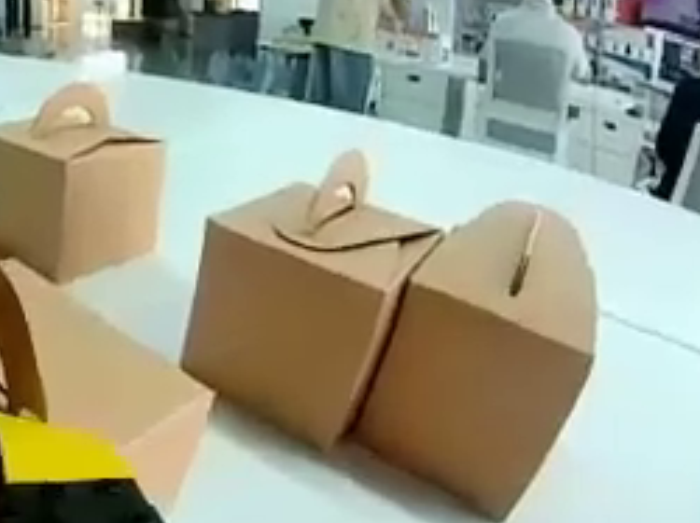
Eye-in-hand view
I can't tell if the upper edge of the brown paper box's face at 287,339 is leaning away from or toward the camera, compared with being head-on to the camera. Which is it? toward
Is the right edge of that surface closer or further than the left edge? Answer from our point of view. closer
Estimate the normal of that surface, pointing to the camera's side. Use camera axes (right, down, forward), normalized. (-0.38, 0.28, -0.88)
